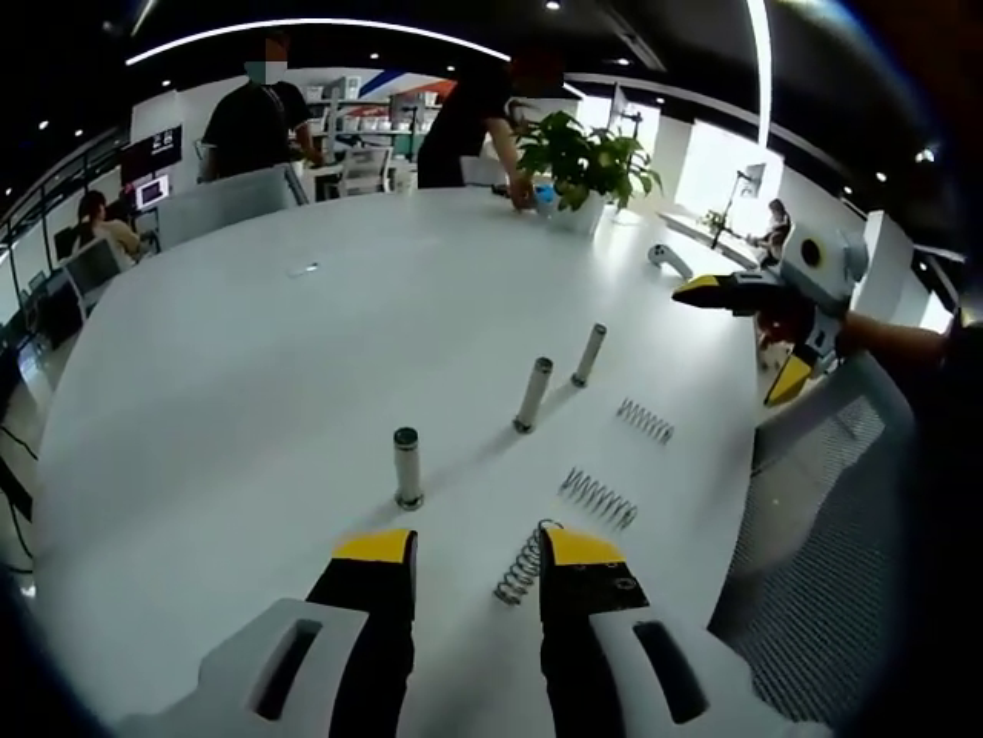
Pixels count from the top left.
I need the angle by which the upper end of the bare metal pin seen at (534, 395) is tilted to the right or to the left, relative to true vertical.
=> 1° right
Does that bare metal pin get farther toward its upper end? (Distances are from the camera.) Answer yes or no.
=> No
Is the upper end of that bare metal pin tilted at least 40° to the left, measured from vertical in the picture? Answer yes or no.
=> No
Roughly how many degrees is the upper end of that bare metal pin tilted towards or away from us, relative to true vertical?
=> 1° away
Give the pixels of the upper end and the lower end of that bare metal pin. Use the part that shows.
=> (546, 358) and (521, 432)
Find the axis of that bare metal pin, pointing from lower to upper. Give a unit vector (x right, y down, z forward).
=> x=0.16, y=-0.78, z=-0.60
